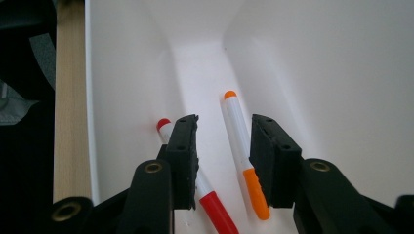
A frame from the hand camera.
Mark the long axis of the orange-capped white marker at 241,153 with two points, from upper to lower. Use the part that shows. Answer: 227,91 and 256,222
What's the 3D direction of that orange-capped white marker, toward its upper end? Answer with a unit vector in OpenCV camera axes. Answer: (-0.17, -0.92, 0.36)
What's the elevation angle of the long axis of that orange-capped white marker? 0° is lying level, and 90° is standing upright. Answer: 1°.
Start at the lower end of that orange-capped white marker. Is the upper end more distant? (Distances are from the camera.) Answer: Yes.
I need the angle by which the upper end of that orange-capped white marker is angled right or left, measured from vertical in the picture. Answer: 13° left.
